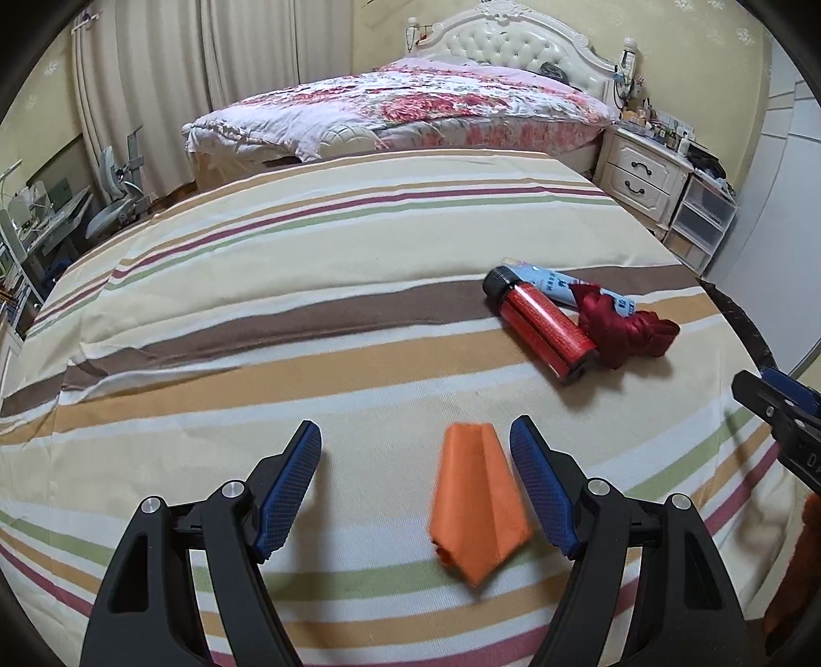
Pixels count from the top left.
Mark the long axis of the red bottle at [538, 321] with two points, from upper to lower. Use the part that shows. [489, 272] and [585, 372]
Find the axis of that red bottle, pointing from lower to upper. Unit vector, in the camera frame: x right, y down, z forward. (-0.42, -0.66, 0.62)
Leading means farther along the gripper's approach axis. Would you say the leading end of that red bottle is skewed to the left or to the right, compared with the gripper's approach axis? to the left
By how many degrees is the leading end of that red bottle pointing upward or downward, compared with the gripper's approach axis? upward by 33 degrees
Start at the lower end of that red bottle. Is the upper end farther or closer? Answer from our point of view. farther
